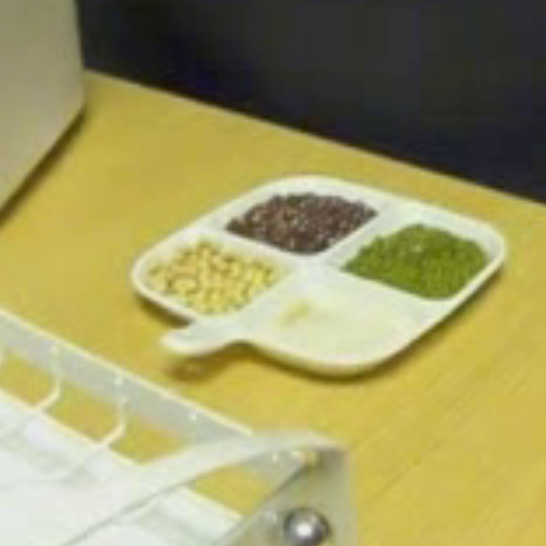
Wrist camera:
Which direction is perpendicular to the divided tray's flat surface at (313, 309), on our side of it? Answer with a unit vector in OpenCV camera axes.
x=-0.04, y=-0.83, z=-0.55
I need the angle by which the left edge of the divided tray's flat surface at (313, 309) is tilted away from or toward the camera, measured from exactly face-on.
3 degrees away
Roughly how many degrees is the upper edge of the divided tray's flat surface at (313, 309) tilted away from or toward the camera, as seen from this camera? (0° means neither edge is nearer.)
55 degrees away
